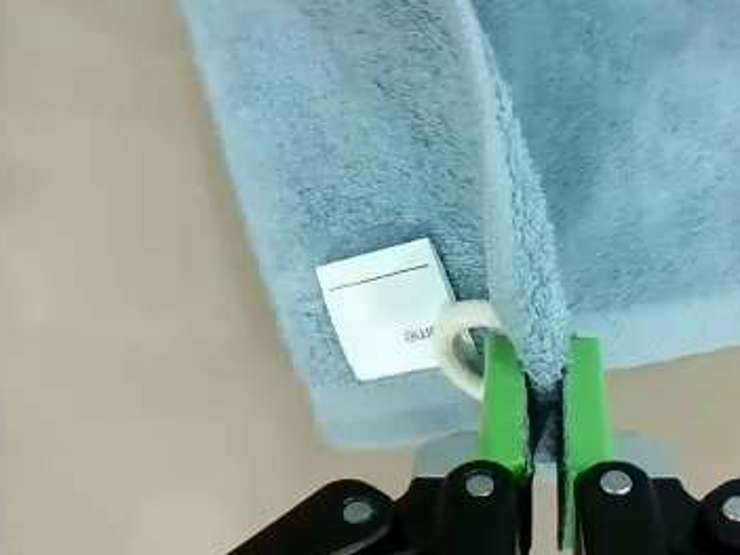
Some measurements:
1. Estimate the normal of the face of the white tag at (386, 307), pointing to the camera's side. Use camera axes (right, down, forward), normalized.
(-0.24, 0.46, -0.85)
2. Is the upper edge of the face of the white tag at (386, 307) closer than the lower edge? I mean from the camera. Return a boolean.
true
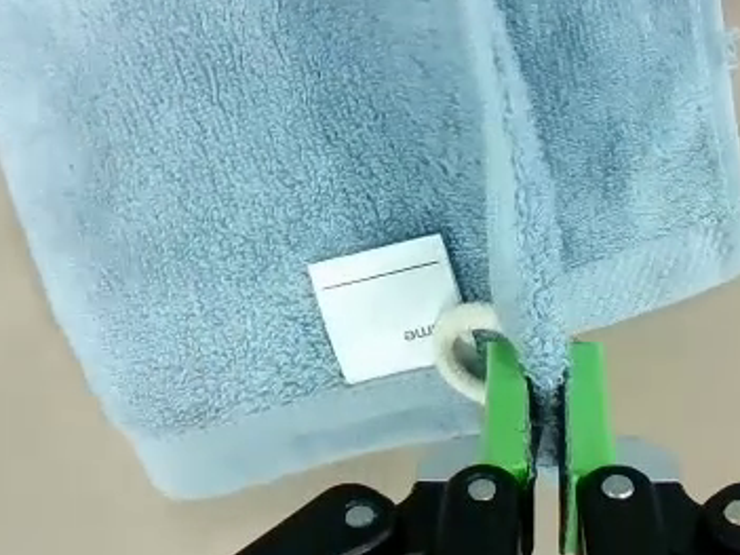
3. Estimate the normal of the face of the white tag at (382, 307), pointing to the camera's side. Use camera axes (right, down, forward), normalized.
(-0.10, 0.40, -0.91)
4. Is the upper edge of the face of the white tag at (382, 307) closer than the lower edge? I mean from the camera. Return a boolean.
true
